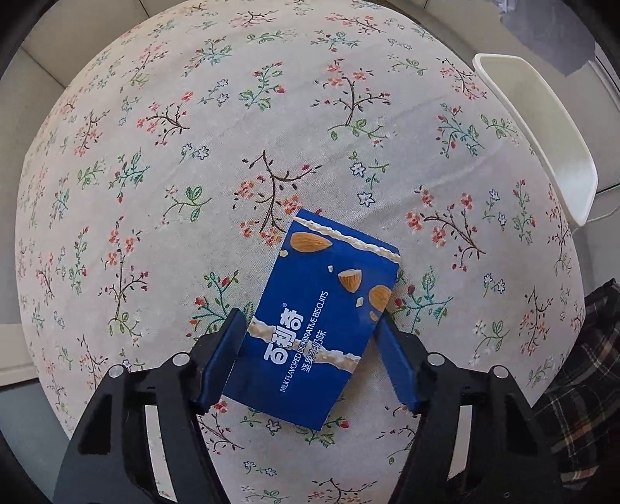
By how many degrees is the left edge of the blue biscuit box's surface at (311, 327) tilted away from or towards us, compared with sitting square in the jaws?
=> 2 degrees away from us.
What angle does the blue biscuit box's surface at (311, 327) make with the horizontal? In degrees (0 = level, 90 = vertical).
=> 1 degree.
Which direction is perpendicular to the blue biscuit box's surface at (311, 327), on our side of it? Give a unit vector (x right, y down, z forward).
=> (-0.02, -0.10, -0.99)
